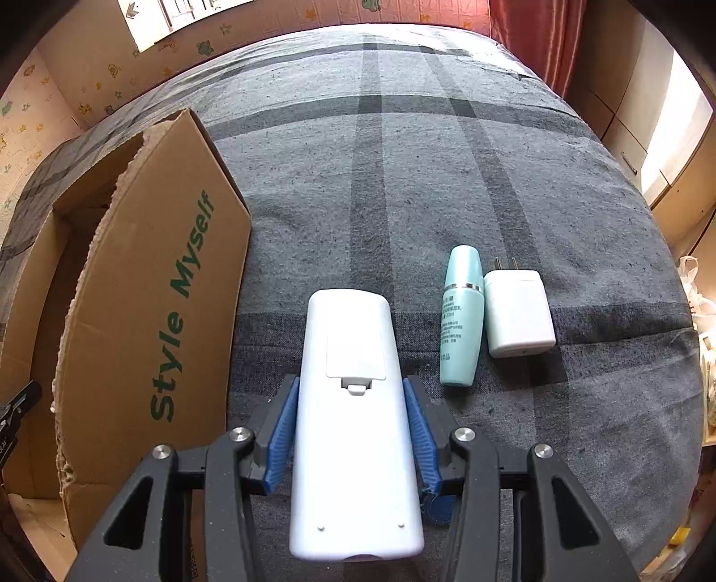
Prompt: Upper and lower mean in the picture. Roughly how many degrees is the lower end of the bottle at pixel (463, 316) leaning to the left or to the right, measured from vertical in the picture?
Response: 3° to the left

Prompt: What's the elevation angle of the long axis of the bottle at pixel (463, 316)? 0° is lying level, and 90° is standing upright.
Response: 1°

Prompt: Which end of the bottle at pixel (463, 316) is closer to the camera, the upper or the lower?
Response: The lower end

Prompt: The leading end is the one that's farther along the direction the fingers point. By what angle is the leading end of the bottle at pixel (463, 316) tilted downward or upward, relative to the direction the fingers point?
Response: 56° upward

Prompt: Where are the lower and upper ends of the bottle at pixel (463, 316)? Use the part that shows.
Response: (457, 387) and (464, 245)

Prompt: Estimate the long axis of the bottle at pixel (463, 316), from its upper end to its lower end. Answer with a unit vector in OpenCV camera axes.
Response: [-0.17, 0.91, -0.39]

